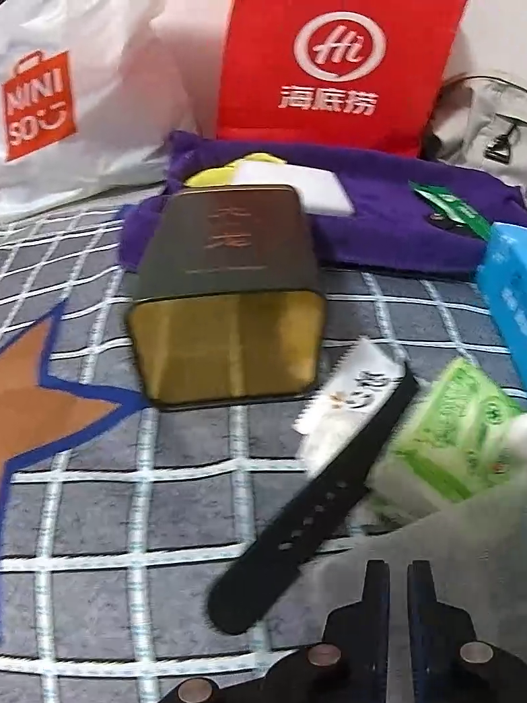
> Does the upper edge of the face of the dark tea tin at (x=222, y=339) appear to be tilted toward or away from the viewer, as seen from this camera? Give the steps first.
Normal (right, down, forward): (0.06, 0.68, -0.73)
Result: toward
